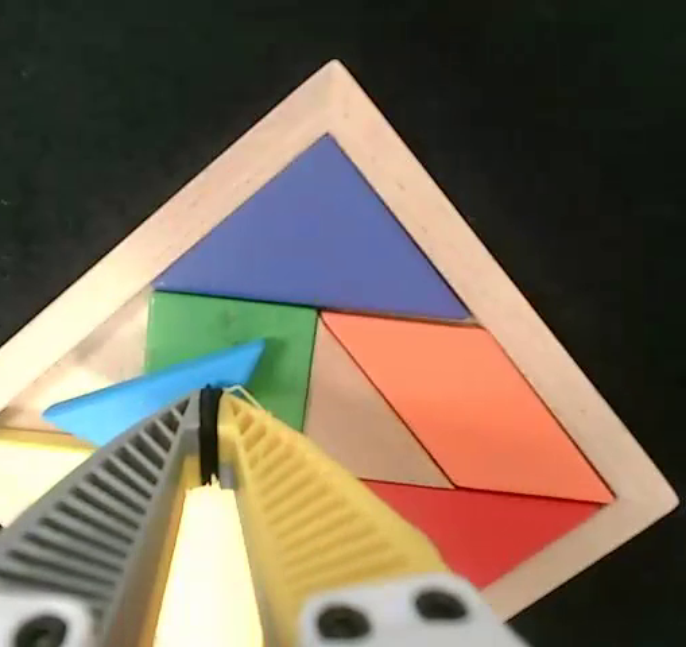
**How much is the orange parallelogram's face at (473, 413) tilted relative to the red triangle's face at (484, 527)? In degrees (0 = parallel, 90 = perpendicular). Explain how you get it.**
Normal (right, down, forward): (0.10, 0.24, -0.97)
Other normal: (0.10, 0.22, -0.97)
Result: 1°

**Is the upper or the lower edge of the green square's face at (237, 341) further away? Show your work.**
Normal (right, down, forward): (0.13, 0.23, -0.96)
Result: lower

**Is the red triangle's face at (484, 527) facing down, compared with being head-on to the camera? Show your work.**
Normal (right, down, forward): (0.10, 0.22, -0.97)
Result: yes

